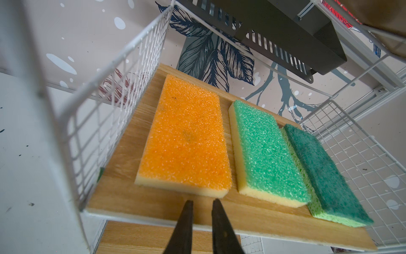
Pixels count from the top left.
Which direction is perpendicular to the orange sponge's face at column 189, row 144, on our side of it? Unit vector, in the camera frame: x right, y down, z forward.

[0.39, -0.61, -0.69]

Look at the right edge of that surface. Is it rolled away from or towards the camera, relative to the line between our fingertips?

away

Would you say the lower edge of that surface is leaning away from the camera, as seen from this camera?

no

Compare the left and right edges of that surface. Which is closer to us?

left

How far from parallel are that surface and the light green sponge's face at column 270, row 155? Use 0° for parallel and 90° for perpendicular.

3°

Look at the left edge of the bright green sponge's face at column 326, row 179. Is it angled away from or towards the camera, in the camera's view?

towards

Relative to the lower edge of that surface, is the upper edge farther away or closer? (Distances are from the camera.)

farther away

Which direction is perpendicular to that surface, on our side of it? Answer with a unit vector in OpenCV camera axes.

[0.40, -0.63, -0.67]

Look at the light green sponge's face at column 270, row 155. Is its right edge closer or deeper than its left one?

deeper

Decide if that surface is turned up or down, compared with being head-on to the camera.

up

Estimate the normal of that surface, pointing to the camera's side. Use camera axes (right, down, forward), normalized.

[0.41, -0.63, -0.66]

